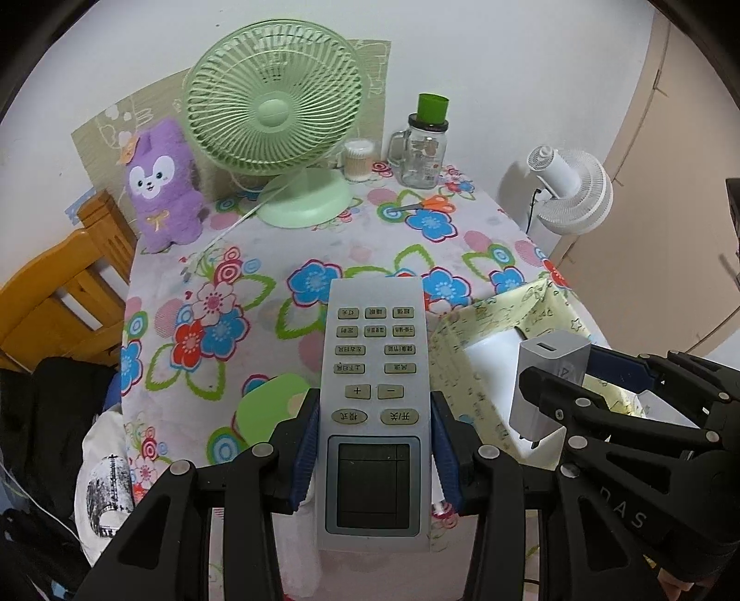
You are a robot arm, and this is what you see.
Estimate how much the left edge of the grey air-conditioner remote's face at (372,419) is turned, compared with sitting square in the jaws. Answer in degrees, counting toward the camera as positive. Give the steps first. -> Normal (right, down, forward): (-0.06, -0.51, -0.86)
Line between the fingertips: (1.00, 0.01, 0.00)
Result: -4
